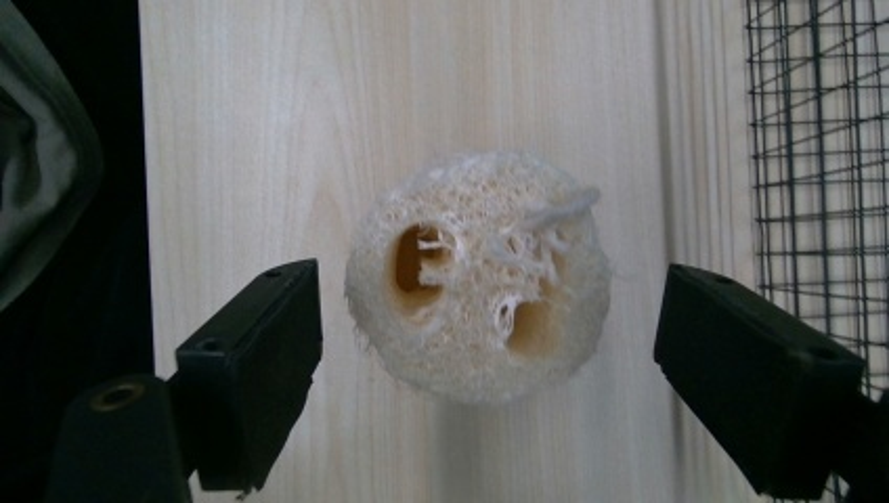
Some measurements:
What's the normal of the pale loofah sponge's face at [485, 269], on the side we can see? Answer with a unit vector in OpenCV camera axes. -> [-0.05, 0.15, -0.99]
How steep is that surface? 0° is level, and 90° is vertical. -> 10°
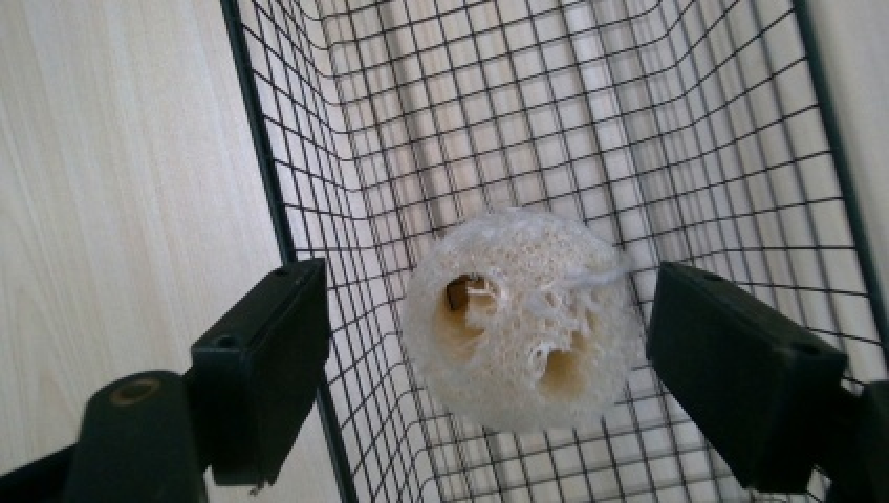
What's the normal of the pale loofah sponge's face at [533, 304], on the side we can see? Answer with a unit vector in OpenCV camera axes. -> [-0.24, 0.18, -0.95]
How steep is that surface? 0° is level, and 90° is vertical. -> 13°
